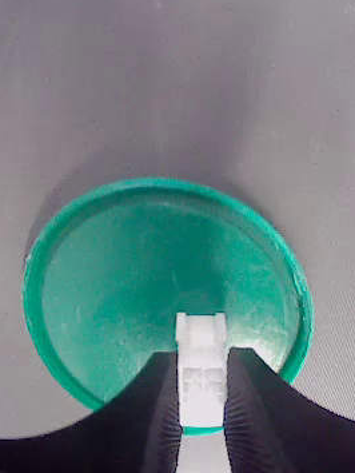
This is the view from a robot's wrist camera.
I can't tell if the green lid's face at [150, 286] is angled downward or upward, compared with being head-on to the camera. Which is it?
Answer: Downward.
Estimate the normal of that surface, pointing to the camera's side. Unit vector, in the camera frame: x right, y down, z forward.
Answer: [-0.04, 0.10, -0.99]
